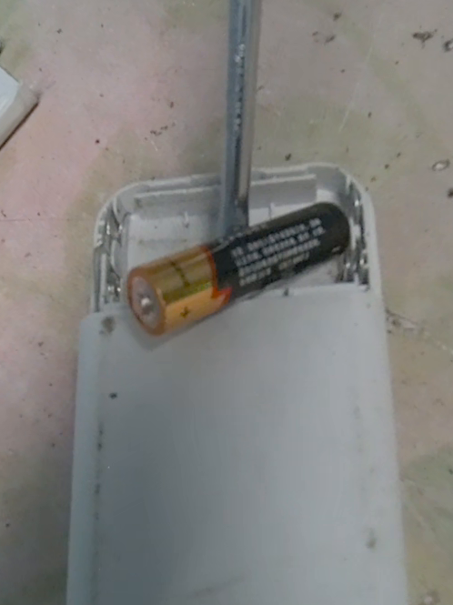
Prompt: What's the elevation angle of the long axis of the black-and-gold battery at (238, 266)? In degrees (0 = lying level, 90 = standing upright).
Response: 28 deg.

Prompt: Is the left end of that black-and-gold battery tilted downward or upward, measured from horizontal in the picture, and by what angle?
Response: Down by 23 deg.

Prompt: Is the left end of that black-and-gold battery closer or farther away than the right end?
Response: Closer.

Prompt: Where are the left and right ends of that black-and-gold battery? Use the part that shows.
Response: (131, 312) and (348, 218)

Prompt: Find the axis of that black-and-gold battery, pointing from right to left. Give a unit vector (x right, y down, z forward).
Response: x=-0.85, y=0.36, z=-0.39

